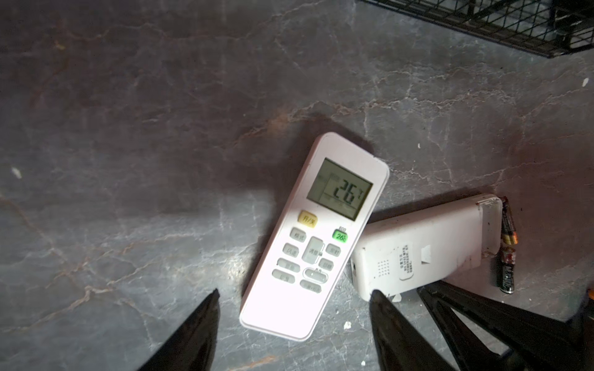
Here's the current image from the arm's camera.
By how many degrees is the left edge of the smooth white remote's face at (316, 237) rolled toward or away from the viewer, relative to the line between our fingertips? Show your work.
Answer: Normal (right, down, forward): x=0.24, y=0.20, z=-0.95
Line between the fingertips: x=1.00, y=0.00, z=0.02
Result: 13° toward.
